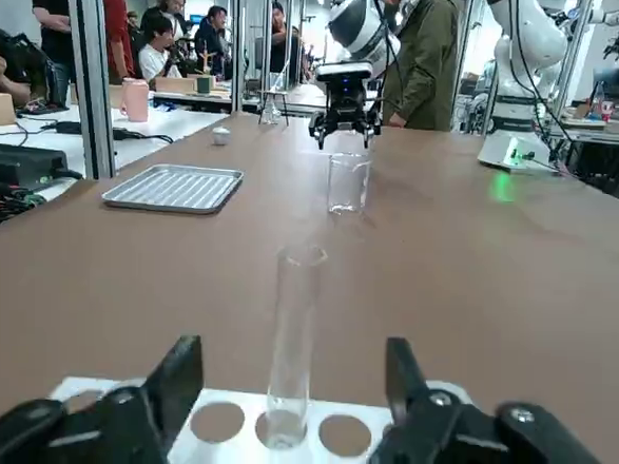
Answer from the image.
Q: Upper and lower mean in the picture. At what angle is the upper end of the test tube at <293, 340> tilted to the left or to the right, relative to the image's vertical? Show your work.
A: Ends: upper <303, 243>; lower <281, 449>
Result: right by 6 degrees
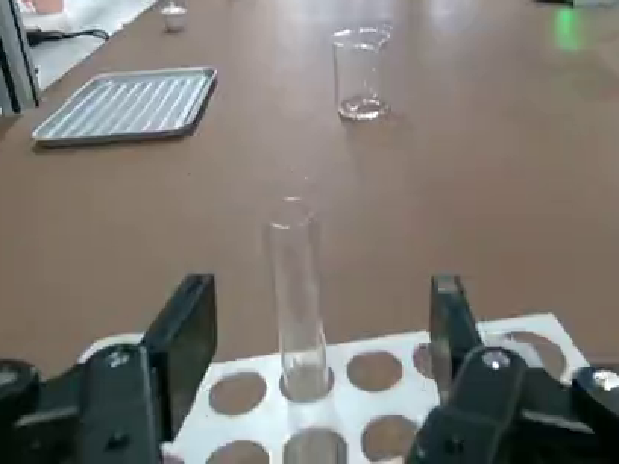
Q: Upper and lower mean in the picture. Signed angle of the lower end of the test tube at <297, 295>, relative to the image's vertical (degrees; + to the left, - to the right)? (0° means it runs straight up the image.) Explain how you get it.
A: Ends: lower <310, 400>; upper <286, 198>
Result: -7
